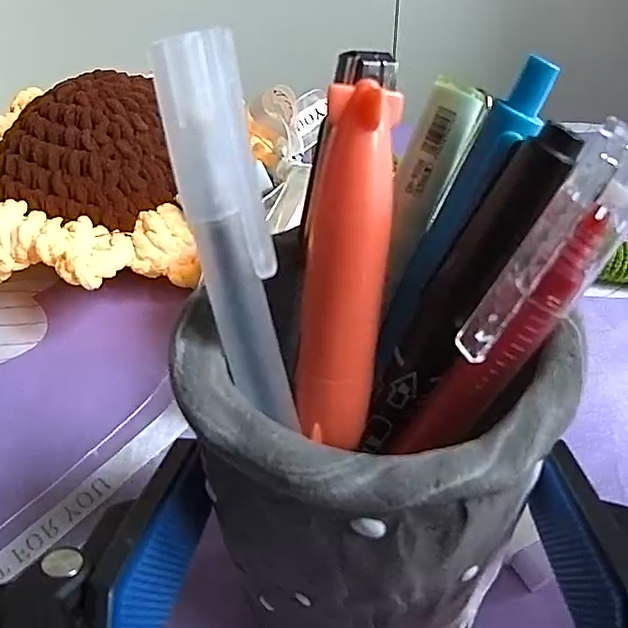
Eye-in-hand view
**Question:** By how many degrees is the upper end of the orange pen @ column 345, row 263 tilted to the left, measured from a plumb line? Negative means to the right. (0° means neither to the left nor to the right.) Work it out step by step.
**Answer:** Ends: upper column 364, row 79; lower column 328, row 448
Axis, lower to upper (right, down, forward): x=0.07, y=-0.91, z=-0.41
Up: x=-0.01, y=-0.79, z=-0.61
Result: -4

